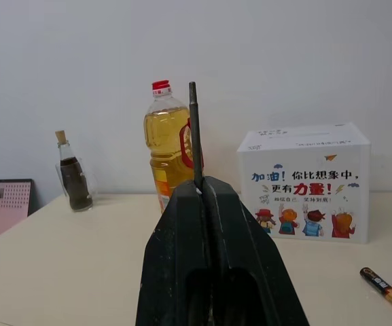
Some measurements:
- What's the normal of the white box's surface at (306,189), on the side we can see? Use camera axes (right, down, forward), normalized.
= (-0.31, 0.36, -0.88)
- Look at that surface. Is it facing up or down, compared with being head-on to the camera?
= Down
